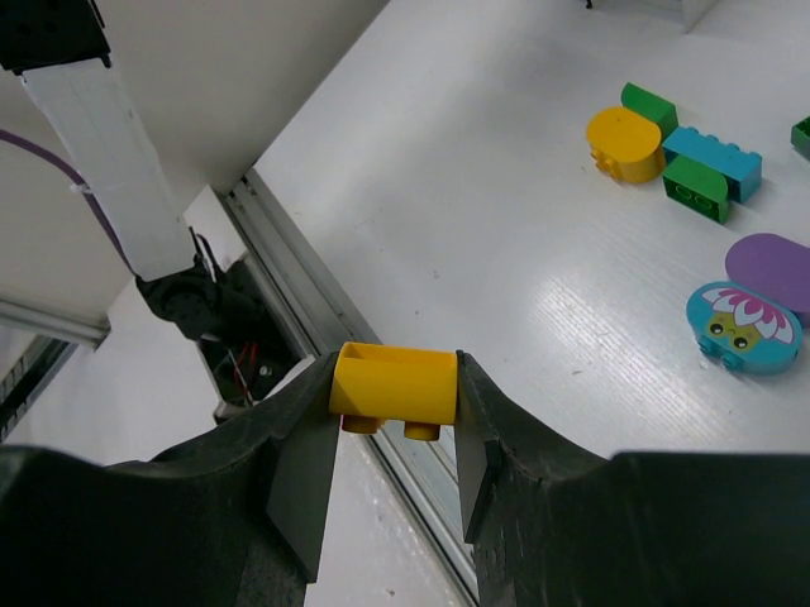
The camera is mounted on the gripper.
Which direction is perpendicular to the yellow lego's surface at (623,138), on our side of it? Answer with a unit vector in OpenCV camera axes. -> [-0.54, -0.33, -0.77]
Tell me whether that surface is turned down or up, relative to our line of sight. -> up
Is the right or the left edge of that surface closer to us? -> right
